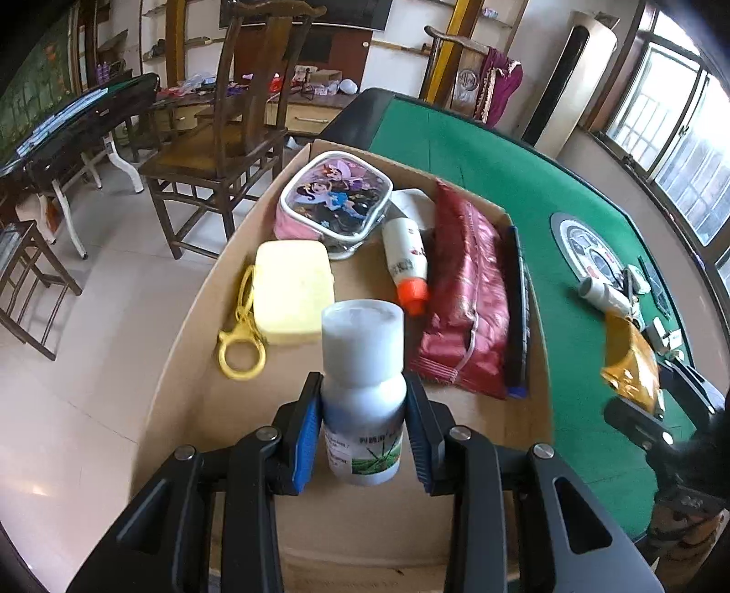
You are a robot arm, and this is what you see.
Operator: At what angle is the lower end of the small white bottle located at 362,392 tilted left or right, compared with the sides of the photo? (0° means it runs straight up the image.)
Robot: Left by 1°.
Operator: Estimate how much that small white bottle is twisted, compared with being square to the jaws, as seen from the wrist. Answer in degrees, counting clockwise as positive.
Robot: 1
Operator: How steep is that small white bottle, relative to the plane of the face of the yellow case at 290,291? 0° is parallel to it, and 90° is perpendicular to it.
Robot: 34°.
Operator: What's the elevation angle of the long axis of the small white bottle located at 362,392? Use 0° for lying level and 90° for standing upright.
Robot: 41°.
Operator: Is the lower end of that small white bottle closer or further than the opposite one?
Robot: Further.
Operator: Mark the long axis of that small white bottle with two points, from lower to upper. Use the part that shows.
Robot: 360,485 and 364,299
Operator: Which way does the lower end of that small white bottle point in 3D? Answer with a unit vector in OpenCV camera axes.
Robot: (-0.02, 0.99, 0.14)
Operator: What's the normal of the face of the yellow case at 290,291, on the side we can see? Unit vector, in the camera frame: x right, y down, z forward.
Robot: (0.31, -0.44, -0.84)
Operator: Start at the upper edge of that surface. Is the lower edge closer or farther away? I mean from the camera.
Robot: Closer.
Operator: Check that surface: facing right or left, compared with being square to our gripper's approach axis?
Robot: Right.
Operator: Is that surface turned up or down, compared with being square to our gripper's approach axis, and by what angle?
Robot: Up by 41°.
